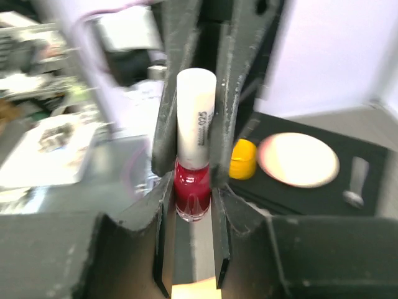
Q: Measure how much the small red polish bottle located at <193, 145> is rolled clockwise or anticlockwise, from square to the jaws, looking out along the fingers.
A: 2° clockwise
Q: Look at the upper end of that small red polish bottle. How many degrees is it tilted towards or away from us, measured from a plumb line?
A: 2° towards
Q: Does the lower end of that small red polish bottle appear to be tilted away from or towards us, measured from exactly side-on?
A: away
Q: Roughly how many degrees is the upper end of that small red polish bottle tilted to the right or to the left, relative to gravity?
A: 10° right
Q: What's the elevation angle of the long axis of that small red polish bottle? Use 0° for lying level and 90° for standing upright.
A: 80°
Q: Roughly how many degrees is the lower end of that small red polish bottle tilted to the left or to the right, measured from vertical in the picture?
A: 1° left
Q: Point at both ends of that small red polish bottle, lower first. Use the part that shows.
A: <191, 221> and <195, 68>
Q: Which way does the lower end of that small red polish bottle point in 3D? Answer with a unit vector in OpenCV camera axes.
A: (-0.03, 0.72, 0.69)
